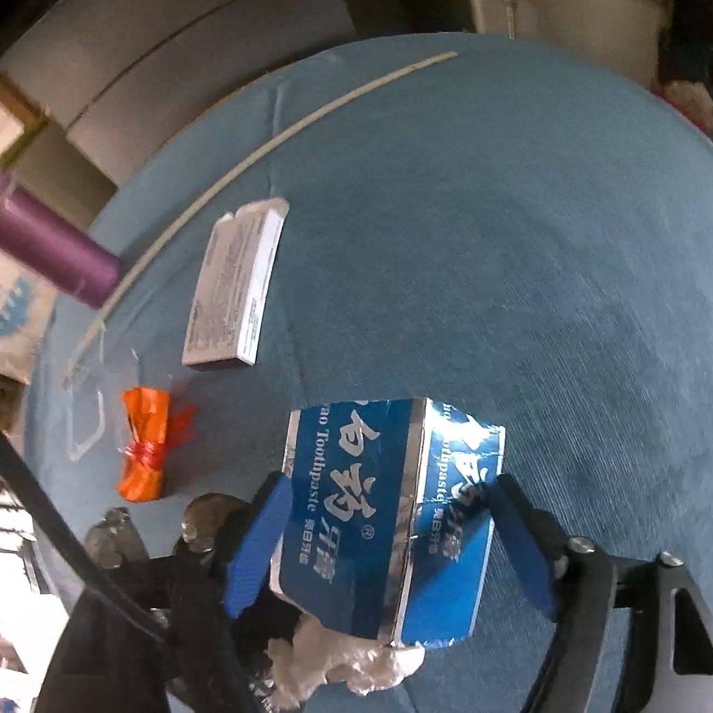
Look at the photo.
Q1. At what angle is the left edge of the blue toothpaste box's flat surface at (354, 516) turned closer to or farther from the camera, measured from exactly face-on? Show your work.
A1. Normal (right, down, forward): [-0.55, -0.32, -0.77]
Result: 34° farther from the camera

